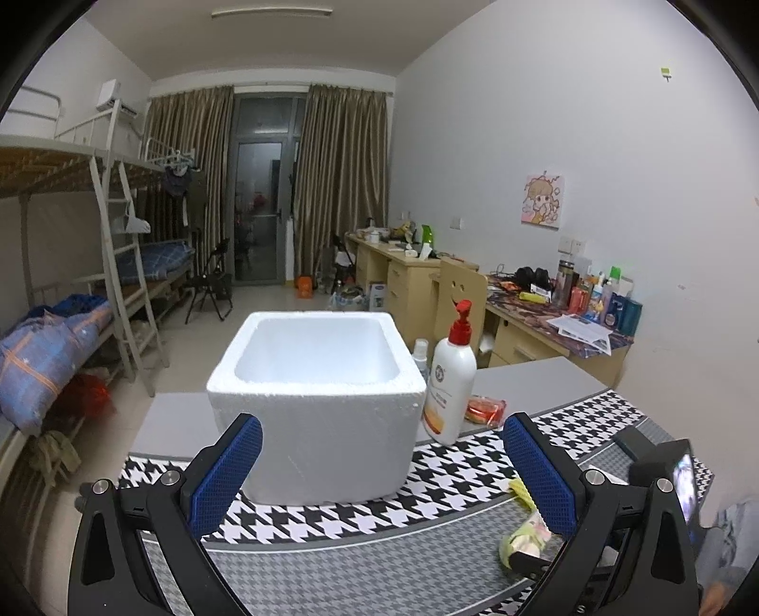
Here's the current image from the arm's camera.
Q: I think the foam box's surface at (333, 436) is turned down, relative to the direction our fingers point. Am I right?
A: Yes.
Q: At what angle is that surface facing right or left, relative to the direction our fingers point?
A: 9° right.
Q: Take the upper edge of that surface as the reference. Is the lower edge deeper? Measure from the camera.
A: Yes.
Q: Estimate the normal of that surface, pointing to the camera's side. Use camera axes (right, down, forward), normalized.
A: x=0.16, y=0.36, z=-0.92
